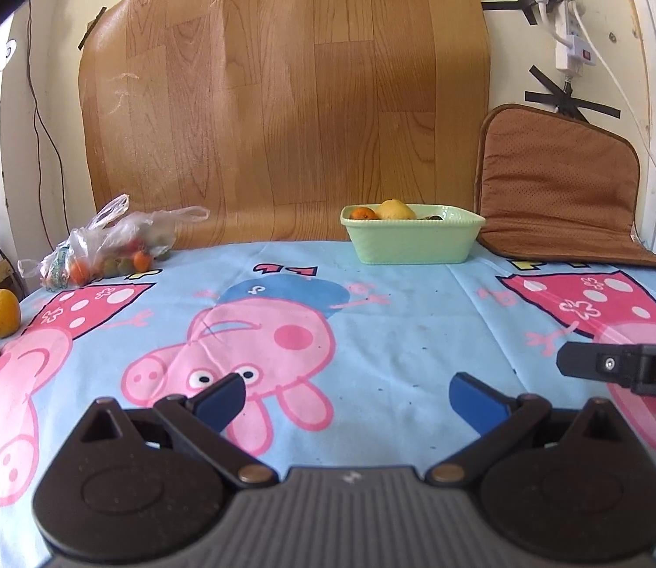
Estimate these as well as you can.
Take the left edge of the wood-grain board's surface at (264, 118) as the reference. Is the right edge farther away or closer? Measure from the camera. Closer
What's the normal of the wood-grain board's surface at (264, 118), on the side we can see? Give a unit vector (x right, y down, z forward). x=-0.12, y=0.47, z=-0.87
